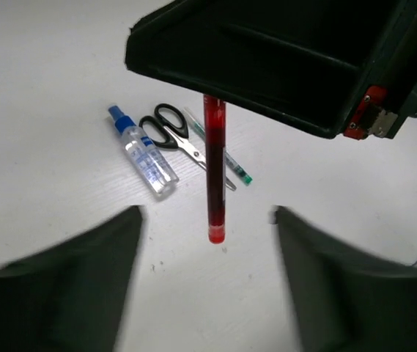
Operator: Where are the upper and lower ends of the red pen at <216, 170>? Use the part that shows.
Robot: <215, 95> and <217, 243>
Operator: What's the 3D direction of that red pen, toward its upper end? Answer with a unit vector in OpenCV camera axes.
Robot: (-0.02, -0.82, -0.57)
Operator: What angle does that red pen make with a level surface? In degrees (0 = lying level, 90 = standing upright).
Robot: 53°
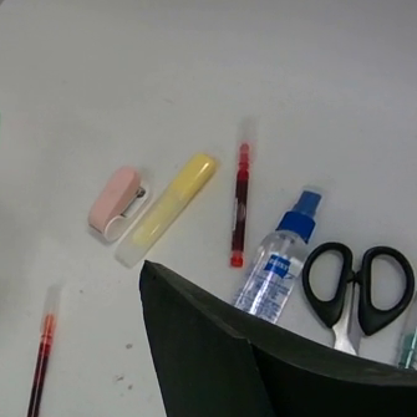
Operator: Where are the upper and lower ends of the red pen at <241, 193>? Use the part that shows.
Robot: <247, 118> and <235, 267>
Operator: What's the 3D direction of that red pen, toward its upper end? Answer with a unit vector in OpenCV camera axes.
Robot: (0.09, -0.87, 0.48)
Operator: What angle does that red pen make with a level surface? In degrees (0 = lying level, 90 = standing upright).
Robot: 1°
